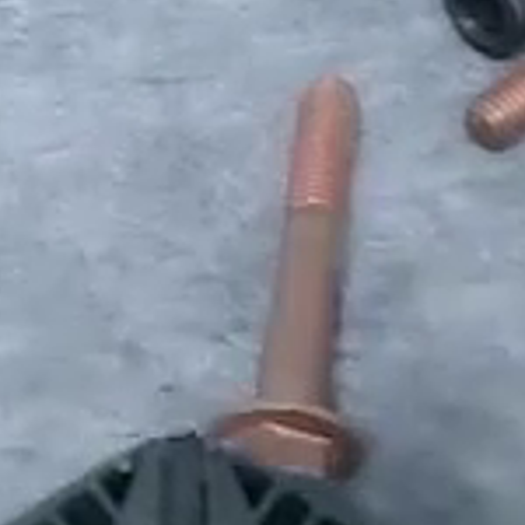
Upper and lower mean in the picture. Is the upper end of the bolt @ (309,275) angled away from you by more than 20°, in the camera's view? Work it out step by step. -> Ends: upper (334,79); lower (284,473)
Axis, lower to upper (right, down, forward): x=0.12, y=-0.75, z=0.65
Result: Yep
